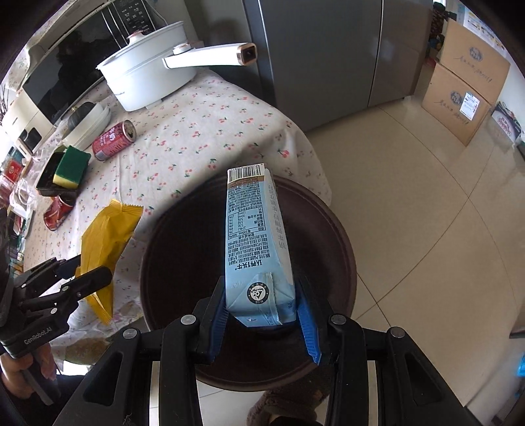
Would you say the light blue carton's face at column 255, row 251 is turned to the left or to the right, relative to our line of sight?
To the left.
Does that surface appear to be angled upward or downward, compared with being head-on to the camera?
Upward.
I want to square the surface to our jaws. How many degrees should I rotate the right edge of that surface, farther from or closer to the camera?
Turn it 17 degrees farther from the camera.
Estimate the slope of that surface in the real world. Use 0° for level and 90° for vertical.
19 degrees.
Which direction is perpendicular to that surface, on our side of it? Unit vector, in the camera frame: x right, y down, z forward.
[-0.29, -0.64, -0.71]
